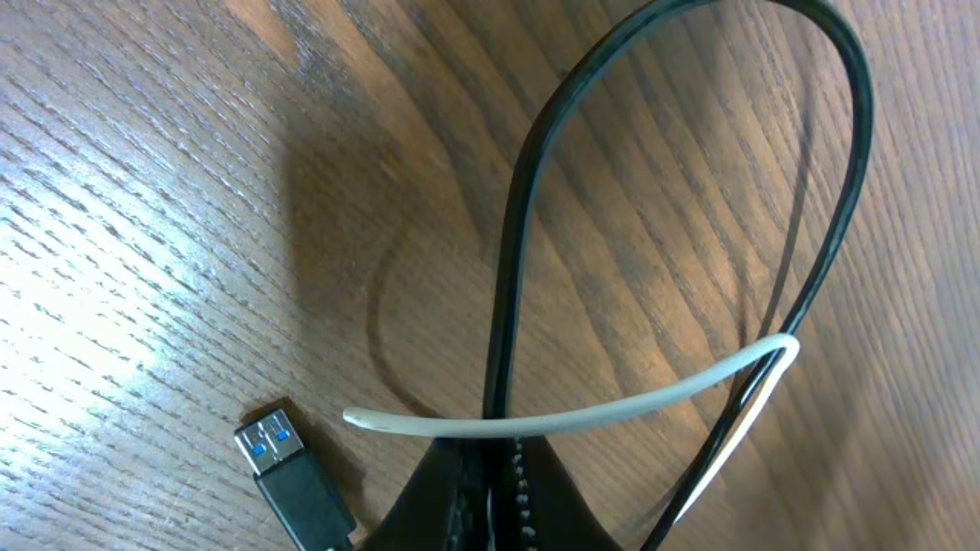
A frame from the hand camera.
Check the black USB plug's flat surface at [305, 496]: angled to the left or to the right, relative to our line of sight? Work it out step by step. Normal (right, down, forward): (0.52, 0.07, -0.85)
Result: To the right.
